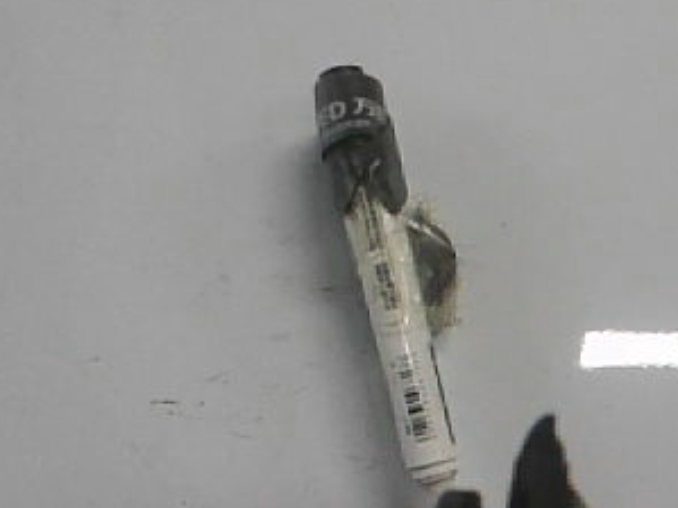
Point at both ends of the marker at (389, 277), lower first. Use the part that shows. (434, 483) and (342, 66)
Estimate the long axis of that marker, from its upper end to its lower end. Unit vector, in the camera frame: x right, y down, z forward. x=0.21, y=0.97, z=-0.08
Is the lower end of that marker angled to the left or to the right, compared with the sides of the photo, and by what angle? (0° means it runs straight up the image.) 12° right.
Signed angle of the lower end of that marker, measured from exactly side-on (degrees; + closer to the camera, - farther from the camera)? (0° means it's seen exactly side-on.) 3
